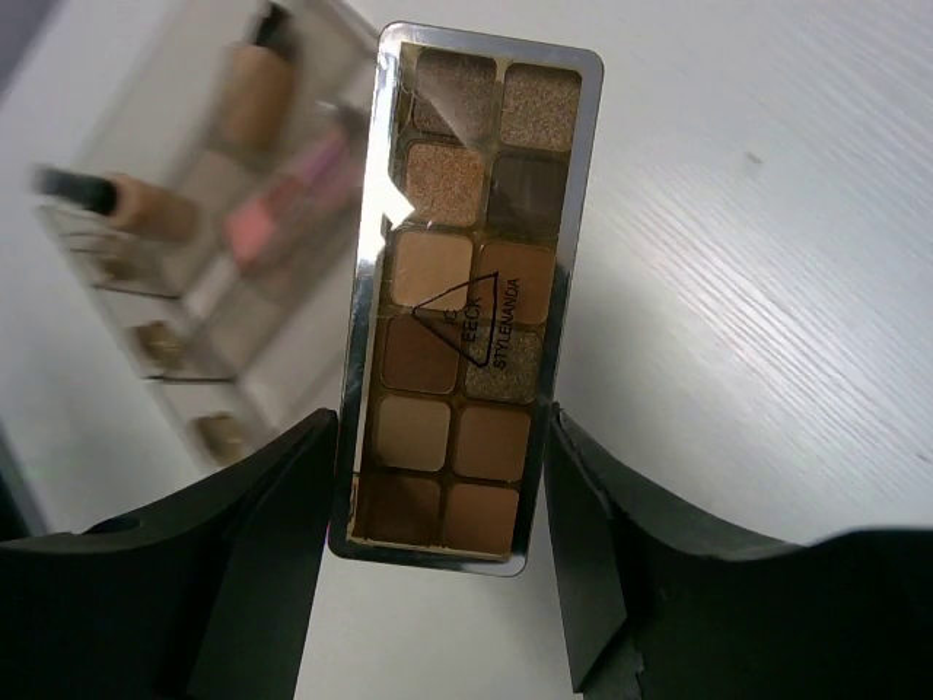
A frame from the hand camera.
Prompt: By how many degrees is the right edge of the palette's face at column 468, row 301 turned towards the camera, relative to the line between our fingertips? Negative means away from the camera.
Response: 2

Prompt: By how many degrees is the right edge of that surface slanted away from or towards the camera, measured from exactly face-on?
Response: 2° towards the camera

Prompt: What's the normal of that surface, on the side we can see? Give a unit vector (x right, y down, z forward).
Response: x=-0.03, y=0.09, z=-1.00

